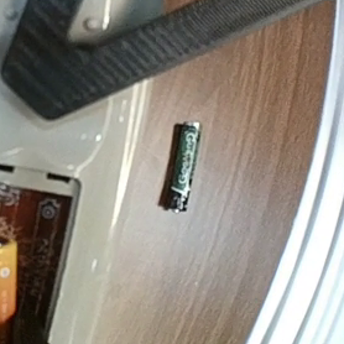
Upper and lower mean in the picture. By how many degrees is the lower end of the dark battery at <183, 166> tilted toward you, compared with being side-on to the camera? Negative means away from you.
8

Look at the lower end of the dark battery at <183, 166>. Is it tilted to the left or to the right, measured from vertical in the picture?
to the left

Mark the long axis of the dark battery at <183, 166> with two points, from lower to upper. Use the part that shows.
<175, 211> and <190, 121>

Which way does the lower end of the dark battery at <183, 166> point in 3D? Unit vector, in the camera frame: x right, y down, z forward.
[-0.17, 0.98, -0.13]

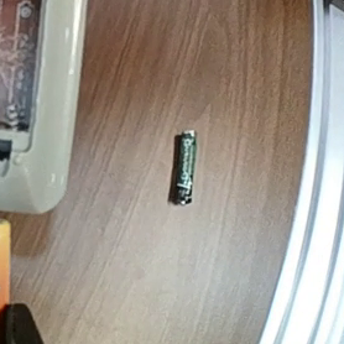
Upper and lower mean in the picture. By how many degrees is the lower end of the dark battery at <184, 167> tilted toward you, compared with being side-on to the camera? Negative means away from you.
15

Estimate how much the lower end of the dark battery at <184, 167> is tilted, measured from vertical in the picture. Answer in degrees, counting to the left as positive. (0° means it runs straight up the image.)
4

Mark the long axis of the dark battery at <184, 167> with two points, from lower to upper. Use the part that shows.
<181, 204> and <186, 130>

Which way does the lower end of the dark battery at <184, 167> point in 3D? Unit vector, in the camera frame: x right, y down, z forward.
[-0.07, 0.97, -0.25]

